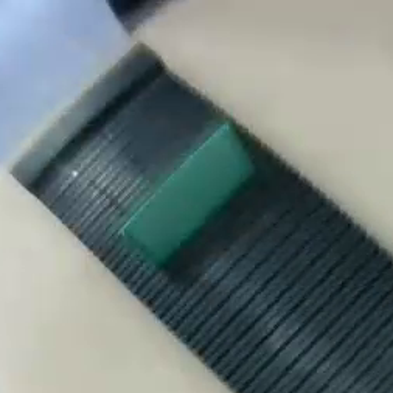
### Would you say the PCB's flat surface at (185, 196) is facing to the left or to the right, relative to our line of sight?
right

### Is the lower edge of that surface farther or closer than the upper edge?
farther

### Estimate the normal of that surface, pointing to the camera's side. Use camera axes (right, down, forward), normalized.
[0.62, 0.53, -0.58]

